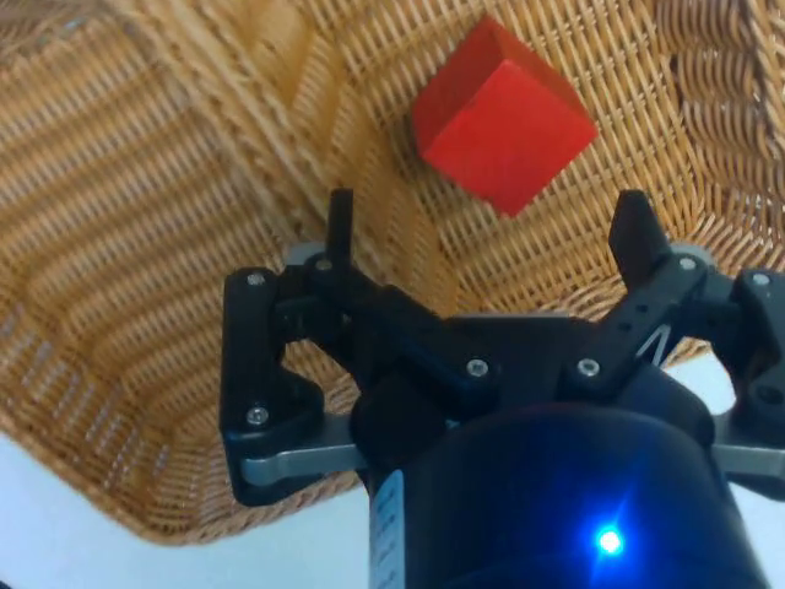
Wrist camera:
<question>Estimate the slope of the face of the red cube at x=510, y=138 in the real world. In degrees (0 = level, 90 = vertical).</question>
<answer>4°</answer>
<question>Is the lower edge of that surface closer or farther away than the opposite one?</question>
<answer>farther away</answer>
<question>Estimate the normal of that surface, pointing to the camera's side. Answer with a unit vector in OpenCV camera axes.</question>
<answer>[0.05, 0.67, -0.74]</answer>
